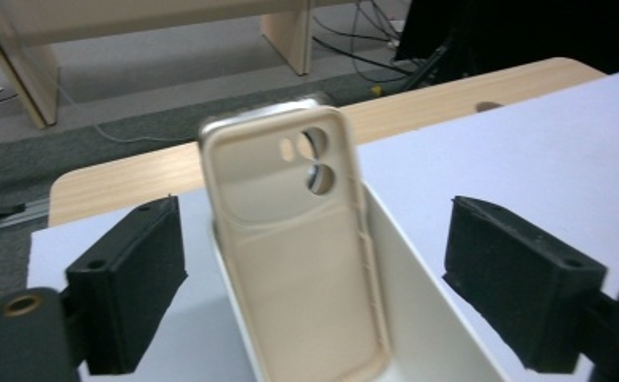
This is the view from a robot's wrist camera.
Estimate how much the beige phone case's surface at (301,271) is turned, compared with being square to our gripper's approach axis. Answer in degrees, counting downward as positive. -9
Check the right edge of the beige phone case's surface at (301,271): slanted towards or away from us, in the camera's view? away from us
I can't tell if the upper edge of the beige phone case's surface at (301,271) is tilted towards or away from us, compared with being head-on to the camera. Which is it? towards us
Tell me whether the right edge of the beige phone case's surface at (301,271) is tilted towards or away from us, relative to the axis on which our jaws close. away from us
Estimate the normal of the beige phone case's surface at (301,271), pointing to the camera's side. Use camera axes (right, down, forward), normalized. x=0.35, y=0.14, z=-0.93
